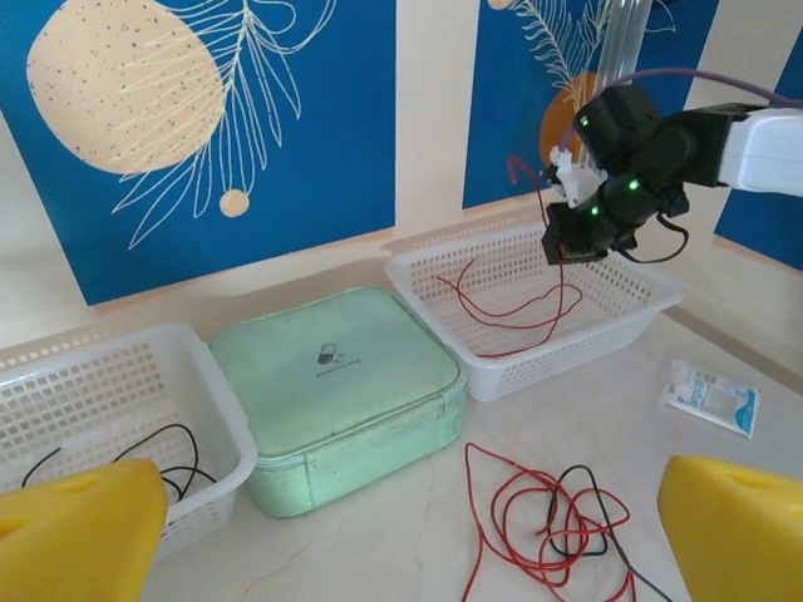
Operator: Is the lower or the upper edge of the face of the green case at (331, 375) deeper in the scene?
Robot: Upper.
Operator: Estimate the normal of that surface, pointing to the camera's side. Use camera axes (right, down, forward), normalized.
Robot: (0.00, -0.82, -0.57)
